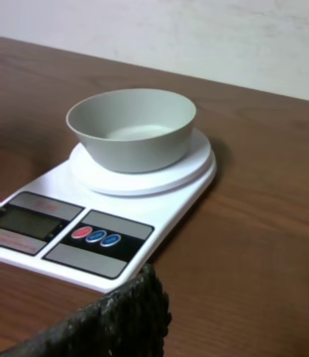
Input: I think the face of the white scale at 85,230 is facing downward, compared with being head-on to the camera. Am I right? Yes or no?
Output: no
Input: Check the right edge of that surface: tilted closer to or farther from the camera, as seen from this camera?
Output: closer
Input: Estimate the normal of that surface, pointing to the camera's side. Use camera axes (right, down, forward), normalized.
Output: (-0.20, -0.74, -0.65)
